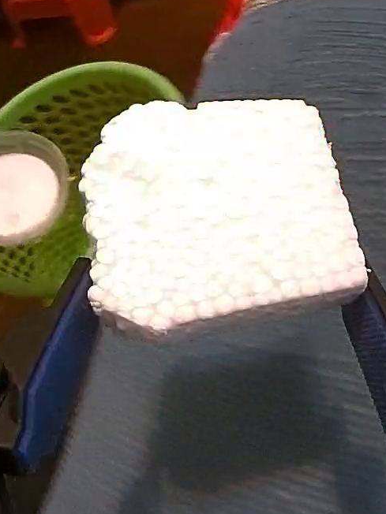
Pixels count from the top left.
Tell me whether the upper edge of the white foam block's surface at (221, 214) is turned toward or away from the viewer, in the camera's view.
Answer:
away from the viewer
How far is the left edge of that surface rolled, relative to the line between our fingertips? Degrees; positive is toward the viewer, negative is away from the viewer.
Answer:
-2
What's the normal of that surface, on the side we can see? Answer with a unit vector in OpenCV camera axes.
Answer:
[-0.08, -0.36, -0.93]
